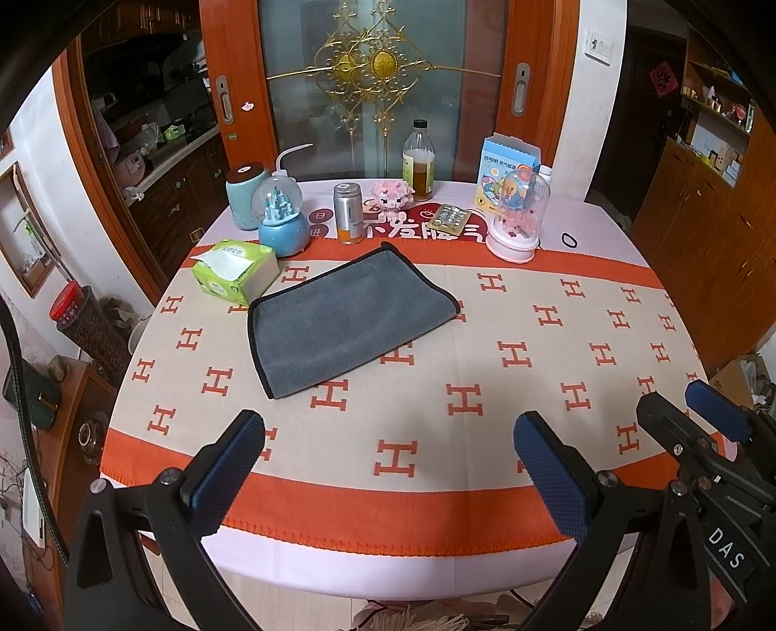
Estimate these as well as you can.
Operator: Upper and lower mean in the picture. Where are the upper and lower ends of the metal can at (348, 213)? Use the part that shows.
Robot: (346, 182) and (351, 243)
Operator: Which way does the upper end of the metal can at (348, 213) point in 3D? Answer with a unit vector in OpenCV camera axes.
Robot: (0.00, -0.75, -0.66)
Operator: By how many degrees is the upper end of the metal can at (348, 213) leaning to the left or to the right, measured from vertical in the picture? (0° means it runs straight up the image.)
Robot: to the left by 4 deg
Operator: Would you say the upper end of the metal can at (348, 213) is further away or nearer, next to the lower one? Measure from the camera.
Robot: nearer
